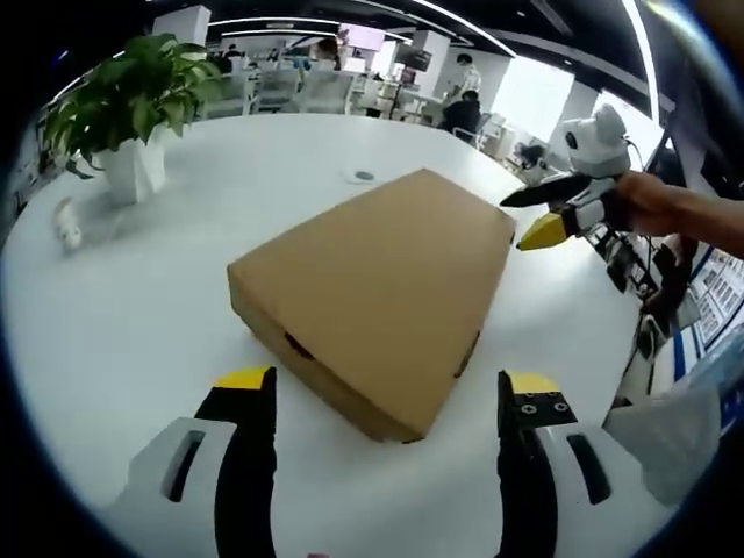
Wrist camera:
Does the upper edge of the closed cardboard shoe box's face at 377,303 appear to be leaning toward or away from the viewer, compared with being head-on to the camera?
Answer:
away
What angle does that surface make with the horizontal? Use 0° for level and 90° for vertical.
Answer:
1°
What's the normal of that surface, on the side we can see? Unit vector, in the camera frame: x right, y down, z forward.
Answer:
(0.20, -0.64, -0.74)
